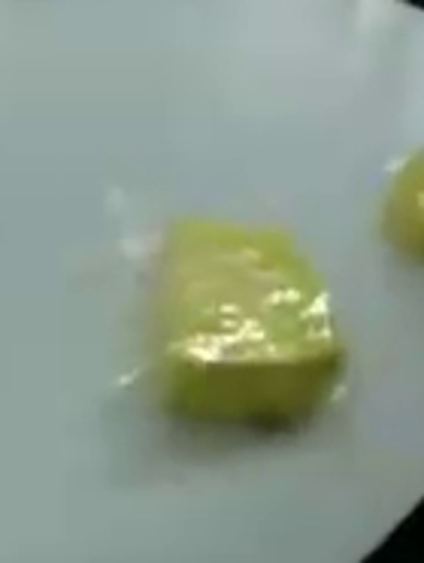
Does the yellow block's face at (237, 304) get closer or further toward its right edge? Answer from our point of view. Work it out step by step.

Normal (right, down, forward): [0.30, -0.68, -0.67]
Result: further

